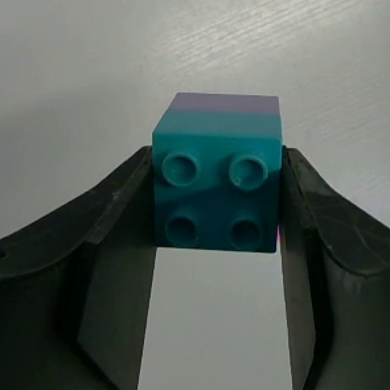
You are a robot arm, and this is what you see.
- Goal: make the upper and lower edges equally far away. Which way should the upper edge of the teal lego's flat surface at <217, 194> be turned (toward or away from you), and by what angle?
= Turn it away from me by 27 degrees.
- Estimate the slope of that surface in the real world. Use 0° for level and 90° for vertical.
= 20 degrees.
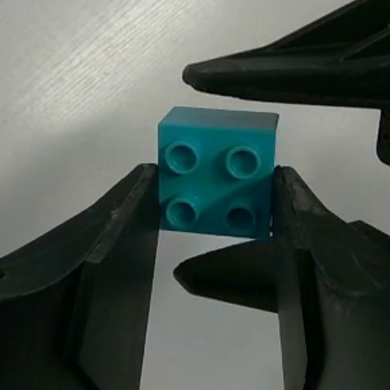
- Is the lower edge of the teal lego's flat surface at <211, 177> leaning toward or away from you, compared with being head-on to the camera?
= Away.
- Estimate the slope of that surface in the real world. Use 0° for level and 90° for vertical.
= 34 degrees.
